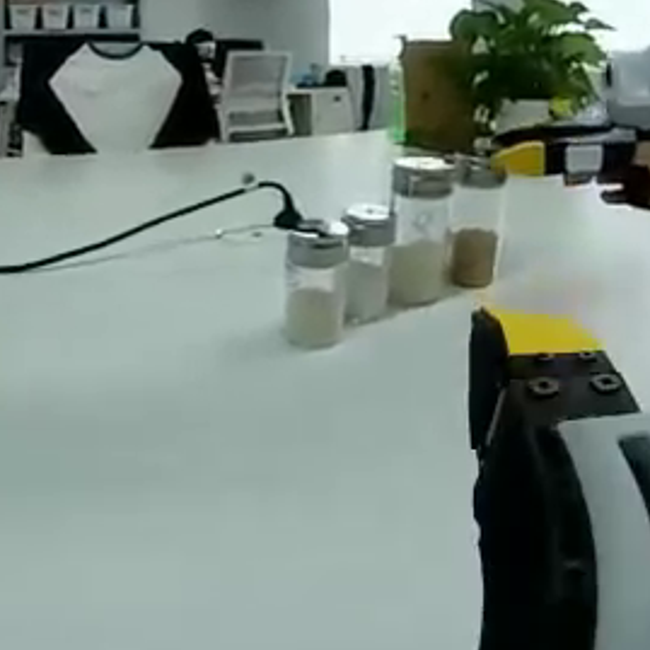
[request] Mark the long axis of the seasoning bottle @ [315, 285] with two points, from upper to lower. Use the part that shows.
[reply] [317, 223] and [311, 347]
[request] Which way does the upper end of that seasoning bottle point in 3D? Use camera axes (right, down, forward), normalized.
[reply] (0.04, -0.86, -0.51)
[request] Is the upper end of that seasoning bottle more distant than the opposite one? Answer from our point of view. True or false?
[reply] false
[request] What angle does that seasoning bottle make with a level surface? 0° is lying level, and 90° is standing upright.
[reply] 88°
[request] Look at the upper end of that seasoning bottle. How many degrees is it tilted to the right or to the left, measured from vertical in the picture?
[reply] right by 3°
